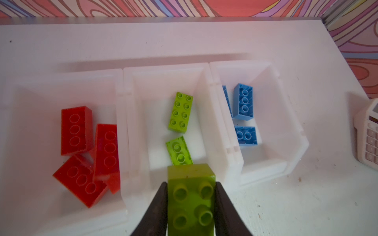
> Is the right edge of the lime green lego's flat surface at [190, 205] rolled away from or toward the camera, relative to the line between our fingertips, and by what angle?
Away from the camera by 6 deg.
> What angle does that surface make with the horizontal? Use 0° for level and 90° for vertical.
19 deg.
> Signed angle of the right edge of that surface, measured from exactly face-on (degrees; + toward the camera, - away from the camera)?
-8
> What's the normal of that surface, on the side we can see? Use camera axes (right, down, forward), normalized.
[0.10, 0.03, -0.99]
